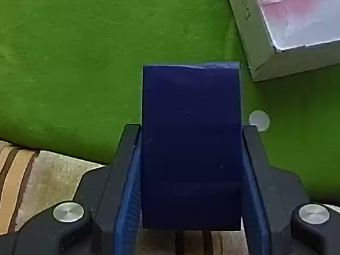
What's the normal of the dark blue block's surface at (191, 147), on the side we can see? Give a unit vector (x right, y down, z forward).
x=-0.07, y=0.00, z=-1.00
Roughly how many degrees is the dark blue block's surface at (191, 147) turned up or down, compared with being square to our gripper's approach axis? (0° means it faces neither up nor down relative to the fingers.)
29 deg up
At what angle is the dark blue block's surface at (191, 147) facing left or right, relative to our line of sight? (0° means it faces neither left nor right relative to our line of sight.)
1 deg left
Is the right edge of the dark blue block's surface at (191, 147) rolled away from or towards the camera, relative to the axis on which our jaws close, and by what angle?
2 deg towards the camera
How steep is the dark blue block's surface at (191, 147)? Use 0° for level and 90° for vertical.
15 deg
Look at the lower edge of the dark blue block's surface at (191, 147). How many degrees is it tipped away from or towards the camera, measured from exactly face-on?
3 deg away from the camera
